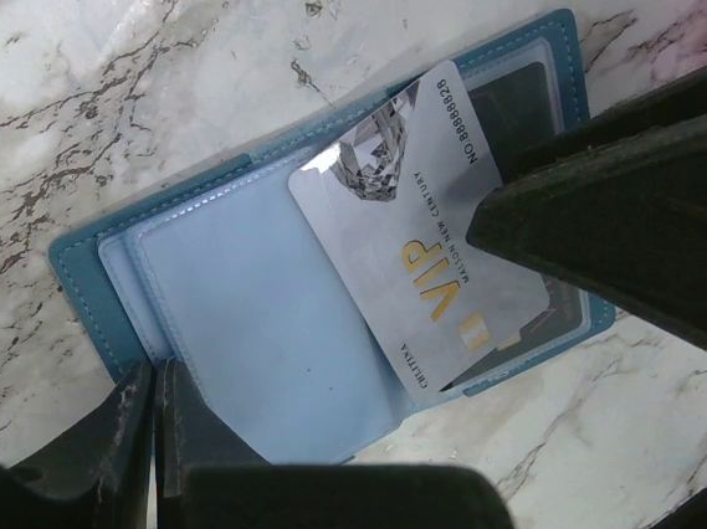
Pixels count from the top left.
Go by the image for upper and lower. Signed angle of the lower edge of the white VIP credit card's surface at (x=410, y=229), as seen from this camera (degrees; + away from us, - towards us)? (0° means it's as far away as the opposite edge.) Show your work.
Normal (right, down, forward): [0.40, 0.18, -0.90]
Result: 9
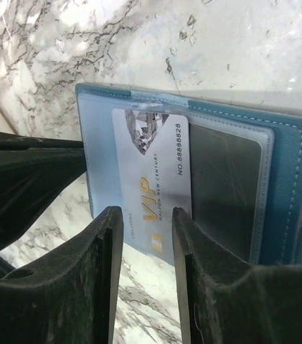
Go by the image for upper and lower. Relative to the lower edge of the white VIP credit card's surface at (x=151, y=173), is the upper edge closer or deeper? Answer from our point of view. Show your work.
Normal (right, down, forward): [-0.68, 0.27, -0.68]
Result: Closer
